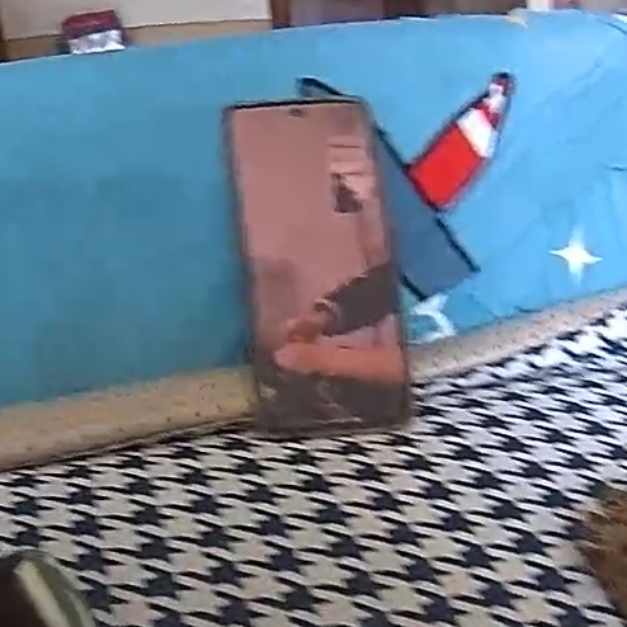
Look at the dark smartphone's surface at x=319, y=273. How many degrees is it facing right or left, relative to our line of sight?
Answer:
right by 10°
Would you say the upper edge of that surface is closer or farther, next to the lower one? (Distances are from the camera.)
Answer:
farther
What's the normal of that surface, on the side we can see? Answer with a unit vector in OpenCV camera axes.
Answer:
[0.16, -0.19, -0.97]
